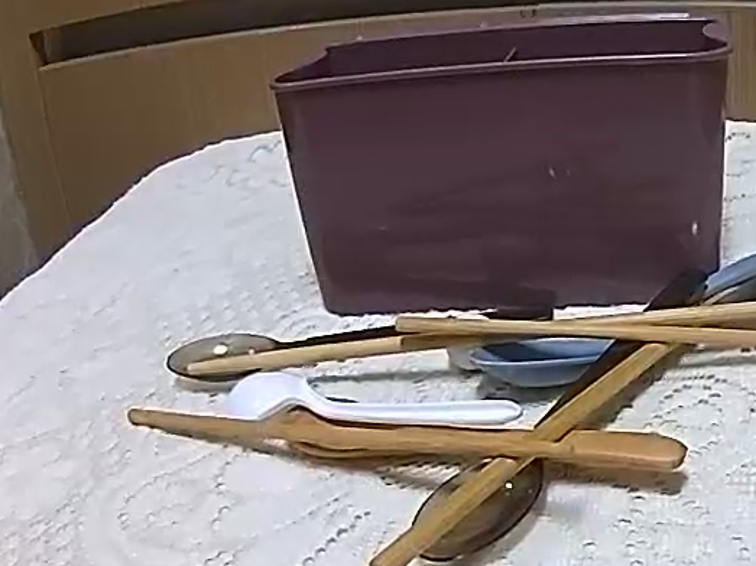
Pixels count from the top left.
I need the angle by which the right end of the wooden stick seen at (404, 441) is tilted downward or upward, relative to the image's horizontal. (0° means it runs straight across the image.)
Down by 4°
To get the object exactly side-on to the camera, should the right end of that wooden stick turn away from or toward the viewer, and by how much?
Turn it away from the viewer by 34°
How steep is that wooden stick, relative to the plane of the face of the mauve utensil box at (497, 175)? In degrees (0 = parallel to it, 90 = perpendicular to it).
12°
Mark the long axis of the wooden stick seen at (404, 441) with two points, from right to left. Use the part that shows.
(684, 453) and (129, 419)
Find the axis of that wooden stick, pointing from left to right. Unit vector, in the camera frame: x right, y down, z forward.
x=0.85, y=-0.01, z=-0.53
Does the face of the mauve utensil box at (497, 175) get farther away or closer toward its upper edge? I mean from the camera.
Closer
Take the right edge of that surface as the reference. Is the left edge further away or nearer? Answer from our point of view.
Further away
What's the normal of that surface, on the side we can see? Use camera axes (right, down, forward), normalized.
x=-0.27, y=0.48, z=-0.84
